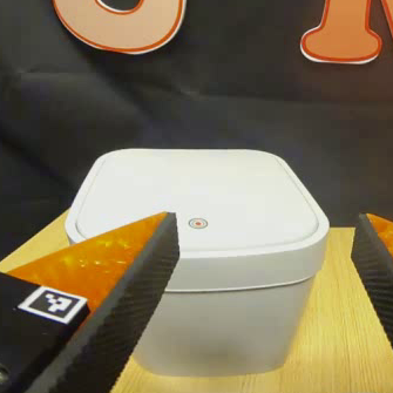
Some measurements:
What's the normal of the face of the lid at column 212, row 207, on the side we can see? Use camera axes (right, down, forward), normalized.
[-0.03, -0.85, -0.53]
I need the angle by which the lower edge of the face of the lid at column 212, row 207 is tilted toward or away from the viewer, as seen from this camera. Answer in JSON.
{"direction": "toward", "degrees": 56}
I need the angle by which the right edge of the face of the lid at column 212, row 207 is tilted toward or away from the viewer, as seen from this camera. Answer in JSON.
{"direction": "toward", "degrees": 2}
